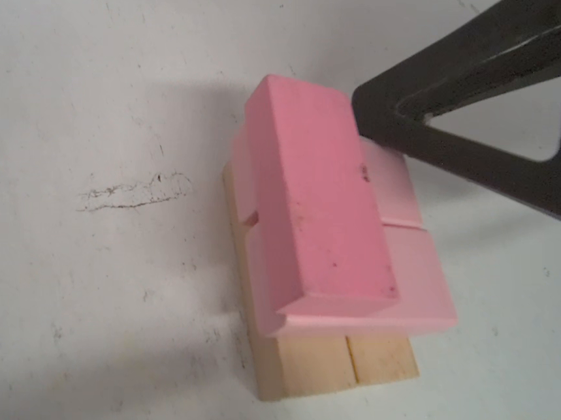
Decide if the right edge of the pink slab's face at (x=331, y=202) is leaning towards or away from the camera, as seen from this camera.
away

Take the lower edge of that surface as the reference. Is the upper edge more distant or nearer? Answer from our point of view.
more distant

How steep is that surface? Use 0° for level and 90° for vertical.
1 degree

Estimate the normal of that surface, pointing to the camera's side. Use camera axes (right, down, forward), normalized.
(0.52, -0.42, -0.74)

